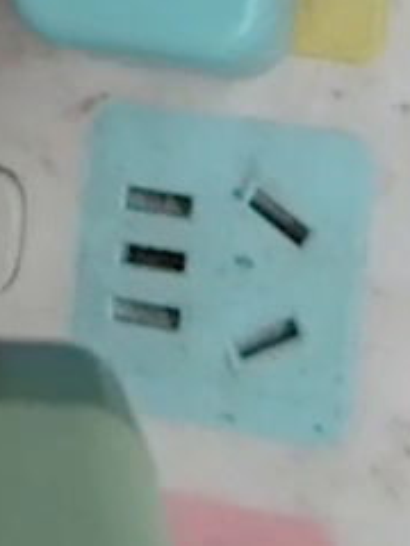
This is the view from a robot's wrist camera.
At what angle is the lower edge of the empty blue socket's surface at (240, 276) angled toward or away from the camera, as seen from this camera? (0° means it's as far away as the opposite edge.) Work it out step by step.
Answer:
Normal (right, down, forward): [-0.06, 0.13, -0.99]
Result: Away from the camera by 8°.
